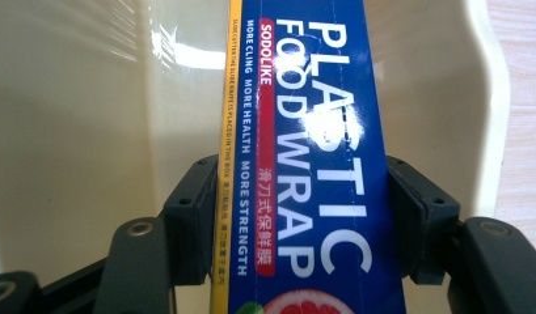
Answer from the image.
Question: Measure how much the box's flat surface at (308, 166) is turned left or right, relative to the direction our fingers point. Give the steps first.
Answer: Normal (right, down, forward): x=0.07, y=-0.31, z=-0.95
Fingers: x=0.00, y=-0.32, z=0.95
Result: 5 degrees right

